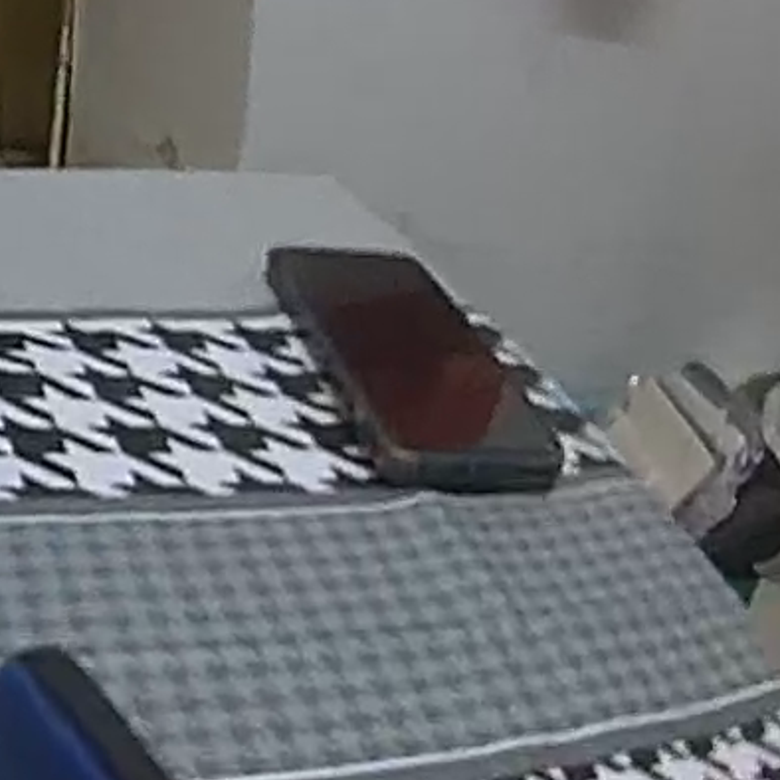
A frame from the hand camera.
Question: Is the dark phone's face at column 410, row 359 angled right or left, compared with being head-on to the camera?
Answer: Right

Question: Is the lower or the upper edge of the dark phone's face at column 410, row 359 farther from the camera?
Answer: Upper

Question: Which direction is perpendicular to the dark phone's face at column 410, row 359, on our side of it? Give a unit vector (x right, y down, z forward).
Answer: x=0.23, y=-0.86, z=-0.45

